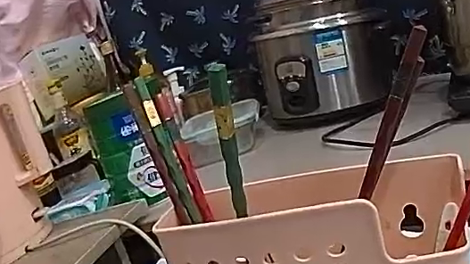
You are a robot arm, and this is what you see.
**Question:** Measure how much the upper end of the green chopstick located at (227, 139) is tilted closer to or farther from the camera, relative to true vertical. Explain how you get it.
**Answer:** Ends: upper (215, 62); lower (242, 217)
Axis, lower to upper (right, down, forward): x=-0.15, y=-0.82, z=-0.55
Up: x=-0.27, y=-0.94, z=-0.21
Result: 21° closer

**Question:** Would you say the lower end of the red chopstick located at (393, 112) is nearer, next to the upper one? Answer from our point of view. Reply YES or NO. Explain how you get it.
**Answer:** Ends: lower (365, 199); upper (423, 26)
Axis, upper to lower (right, down, forward): x=-0.15, y=0.92, z=0.36
Result: NO

